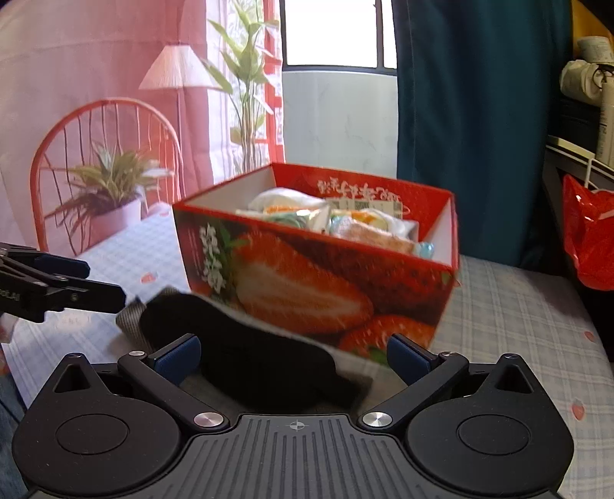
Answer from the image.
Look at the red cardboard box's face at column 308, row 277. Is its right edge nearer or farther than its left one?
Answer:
nearer
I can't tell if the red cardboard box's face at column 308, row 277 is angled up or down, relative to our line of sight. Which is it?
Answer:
down
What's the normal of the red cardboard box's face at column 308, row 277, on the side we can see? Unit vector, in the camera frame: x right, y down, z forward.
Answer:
[-0.45, 0.43, -0.79]
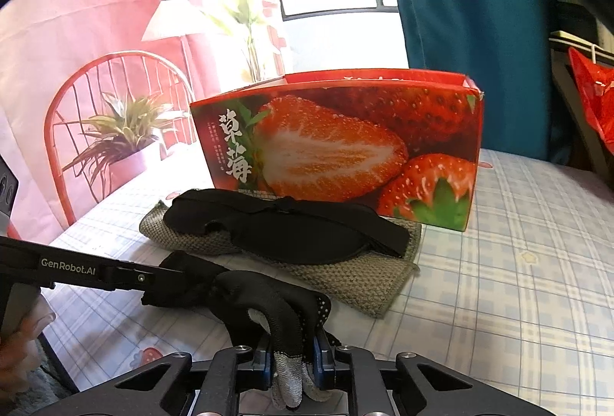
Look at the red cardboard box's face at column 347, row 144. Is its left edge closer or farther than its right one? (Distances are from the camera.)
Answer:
farther
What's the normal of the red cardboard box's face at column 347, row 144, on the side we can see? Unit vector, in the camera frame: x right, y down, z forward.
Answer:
[-0.46, 0.50, -0.73]
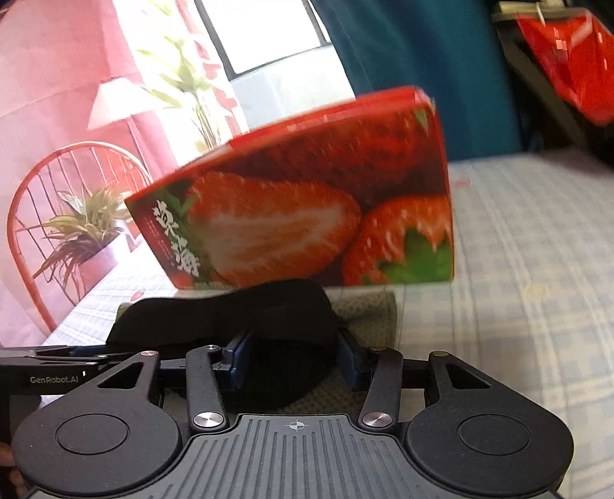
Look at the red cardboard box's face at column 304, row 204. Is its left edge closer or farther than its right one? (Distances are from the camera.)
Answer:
farther
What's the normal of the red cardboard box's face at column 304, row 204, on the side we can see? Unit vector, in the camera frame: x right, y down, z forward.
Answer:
[-0.33, 0.56, -0.76]
